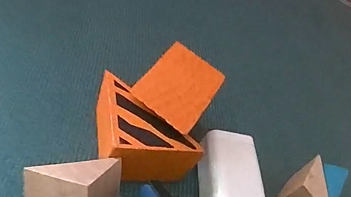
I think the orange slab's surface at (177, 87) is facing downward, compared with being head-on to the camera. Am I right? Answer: no
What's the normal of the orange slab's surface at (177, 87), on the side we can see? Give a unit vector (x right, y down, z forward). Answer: x=0.32, y=-0.52, z=-0.79
